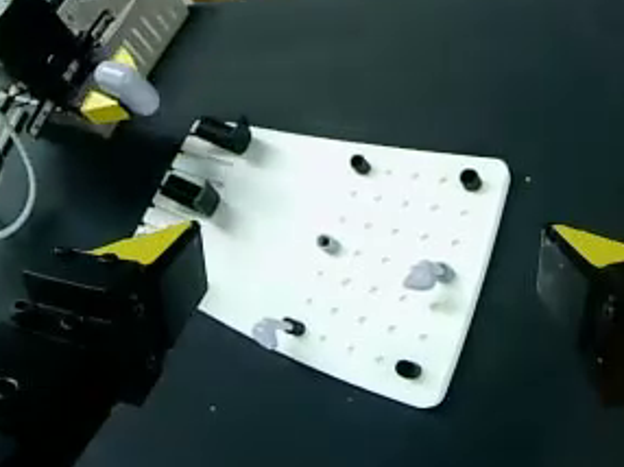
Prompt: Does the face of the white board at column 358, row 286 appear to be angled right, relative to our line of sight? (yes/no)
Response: no

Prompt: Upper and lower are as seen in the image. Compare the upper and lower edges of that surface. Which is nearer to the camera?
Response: lower

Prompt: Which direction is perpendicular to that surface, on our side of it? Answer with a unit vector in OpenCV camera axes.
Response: (-0.49, -0.35, -0.80)

